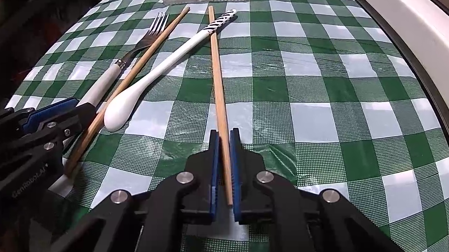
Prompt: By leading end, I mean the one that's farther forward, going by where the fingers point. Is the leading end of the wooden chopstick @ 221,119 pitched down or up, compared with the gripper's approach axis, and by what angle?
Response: up by 29 deg

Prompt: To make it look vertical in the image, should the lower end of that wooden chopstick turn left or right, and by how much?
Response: turn it left by 6 deg

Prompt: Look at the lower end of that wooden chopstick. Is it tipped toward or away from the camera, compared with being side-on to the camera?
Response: toward the camera

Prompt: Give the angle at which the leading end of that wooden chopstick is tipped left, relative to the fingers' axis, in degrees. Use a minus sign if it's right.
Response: 6

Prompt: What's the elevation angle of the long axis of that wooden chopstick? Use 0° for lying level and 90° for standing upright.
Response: 1 deg

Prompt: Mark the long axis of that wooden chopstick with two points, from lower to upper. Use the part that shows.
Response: 231,205 and 213,31

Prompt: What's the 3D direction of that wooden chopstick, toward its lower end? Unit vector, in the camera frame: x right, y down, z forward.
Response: (0.09, 0.81, -0.57)

